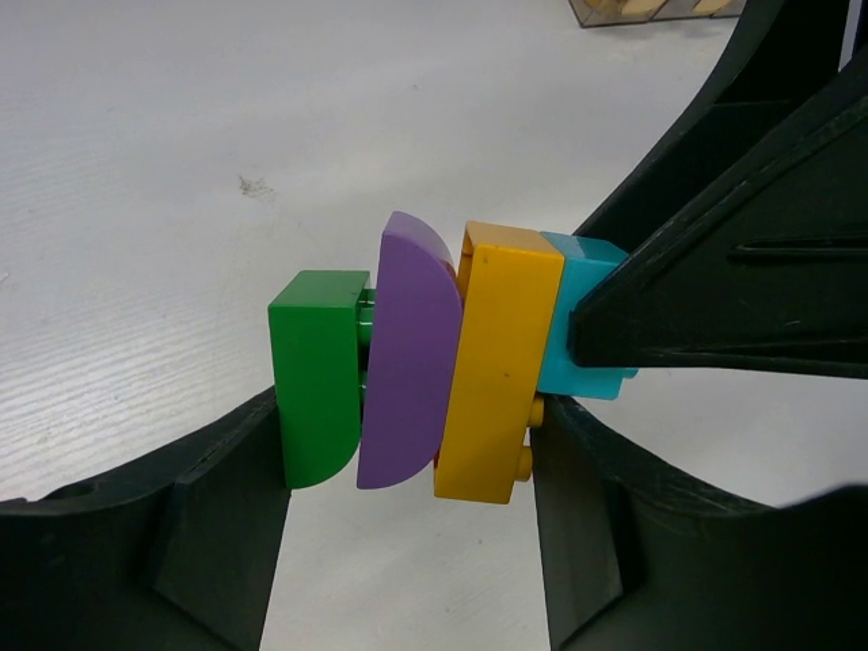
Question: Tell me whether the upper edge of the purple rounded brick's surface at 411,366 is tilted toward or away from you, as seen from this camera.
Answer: Toward.

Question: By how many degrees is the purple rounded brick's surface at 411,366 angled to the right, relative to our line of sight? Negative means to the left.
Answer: -3

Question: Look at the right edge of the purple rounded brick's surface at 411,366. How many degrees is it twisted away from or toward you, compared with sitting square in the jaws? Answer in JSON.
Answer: {"direction": "toward", "degrees": 1}

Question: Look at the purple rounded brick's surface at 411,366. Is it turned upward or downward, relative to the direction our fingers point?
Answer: Up.

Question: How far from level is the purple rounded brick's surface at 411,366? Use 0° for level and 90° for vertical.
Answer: 41 degrees.

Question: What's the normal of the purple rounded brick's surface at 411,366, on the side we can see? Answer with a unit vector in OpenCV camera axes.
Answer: (0.00, 0.35, -0.94)

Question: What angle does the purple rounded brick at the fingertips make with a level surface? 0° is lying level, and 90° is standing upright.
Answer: 37 degrees.

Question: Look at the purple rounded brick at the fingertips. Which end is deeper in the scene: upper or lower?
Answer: The lower end.

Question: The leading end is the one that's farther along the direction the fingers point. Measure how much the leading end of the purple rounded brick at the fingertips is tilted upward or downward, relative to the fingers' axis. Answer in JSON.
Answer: {"direction": "up", "degrees": 60}

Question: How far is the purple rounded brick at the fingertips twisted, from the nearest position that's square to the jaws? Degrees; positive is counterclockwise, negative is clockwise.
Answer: -7

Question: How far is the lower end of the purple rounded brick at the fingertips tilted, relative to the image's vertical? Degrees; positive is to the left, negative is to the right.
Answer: 6

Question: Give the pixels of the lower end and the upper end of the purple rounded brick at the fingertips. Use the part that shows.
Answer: 397,490 and 424,215

